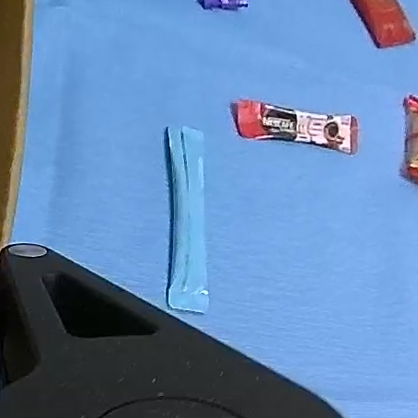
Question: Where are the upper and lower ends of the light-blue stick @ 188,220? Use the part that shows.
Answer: 183,124 and 187,316

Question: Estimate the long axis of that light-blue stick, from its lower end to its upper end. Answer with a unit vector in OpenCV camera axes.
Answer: x=-0.08, y=-0.85, z=0.53

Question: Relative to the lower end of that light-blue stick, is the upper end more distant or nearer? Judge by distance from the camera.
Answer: more distant

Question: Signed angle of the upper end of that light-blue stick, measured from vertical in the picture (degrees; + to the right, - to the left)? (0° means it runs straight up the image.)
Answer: -1

